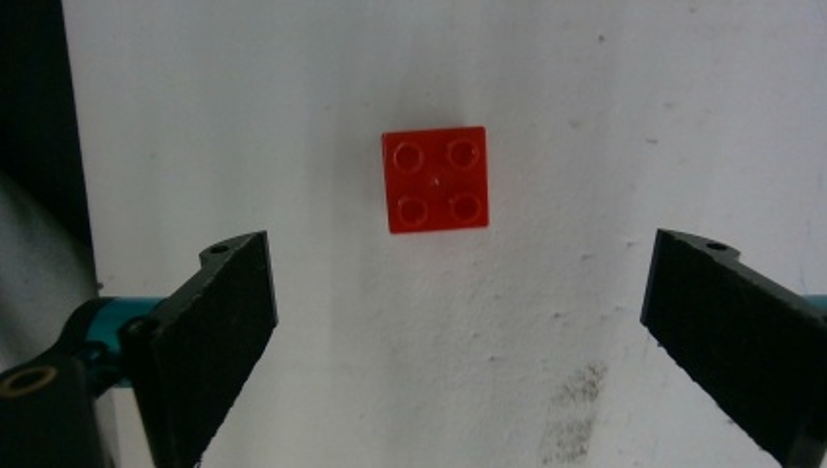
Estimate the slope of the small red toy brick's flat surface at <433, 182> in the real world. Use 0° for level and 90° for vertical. 3 degrees
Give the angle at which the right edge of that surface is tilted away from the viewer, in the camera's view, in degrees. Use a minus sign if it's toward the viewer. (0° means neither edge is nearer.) 5
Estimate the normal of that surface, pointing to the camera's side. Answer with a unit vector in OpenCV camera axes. [0.04, 0.14, -0.99]
